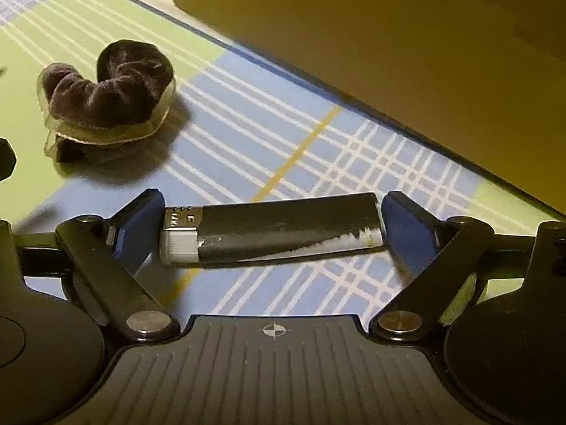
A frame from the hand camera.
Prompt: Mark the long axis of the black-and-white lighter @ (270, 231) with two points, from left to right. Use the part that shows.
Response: (158, 239) and (381, 217)

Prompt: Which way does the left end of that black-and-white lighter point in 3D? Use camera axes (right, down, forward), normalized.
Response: (-0.99, 0.10, -0.08)

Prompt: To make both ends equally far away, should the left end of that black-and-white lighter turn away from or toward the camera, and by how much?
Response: Turn it 3 degrees away from the camera

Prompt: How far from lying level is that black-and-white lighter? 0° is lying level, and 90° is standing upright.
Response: 1 degree

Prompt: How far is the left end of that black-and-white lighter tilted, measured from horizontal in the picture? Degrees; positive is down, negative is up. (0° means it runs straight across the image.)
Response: 6

